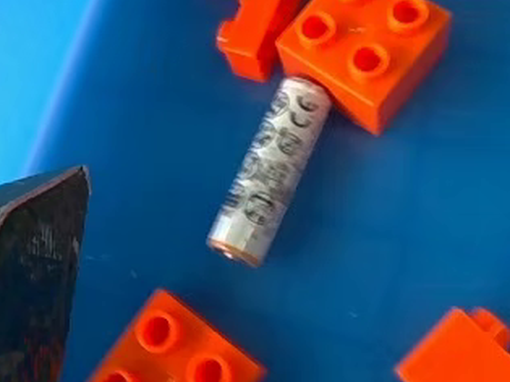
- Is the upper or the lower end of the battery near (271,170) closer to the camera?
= Lower
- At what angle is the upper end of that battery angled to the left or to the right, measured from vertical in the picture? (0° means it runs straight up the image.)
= 24 deg right
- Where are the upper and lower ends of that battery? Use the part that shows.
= (311,82) and (232,258)
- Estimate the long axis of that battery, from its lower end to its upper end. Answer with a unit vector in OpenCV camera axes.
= [0.40, -0.88, 0.25]
